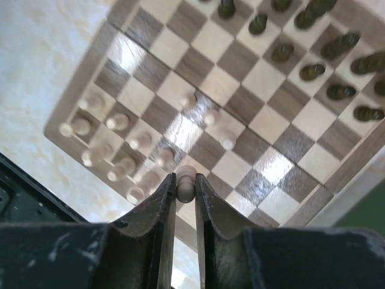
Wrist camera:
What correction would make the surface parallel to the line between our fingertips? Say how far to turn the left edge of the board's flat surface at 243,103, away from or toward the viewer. Turn it 8° toward the viewer
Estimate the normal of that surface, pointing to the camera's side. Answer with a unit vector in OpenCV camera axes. [-0.12, 0.16, -0.98]
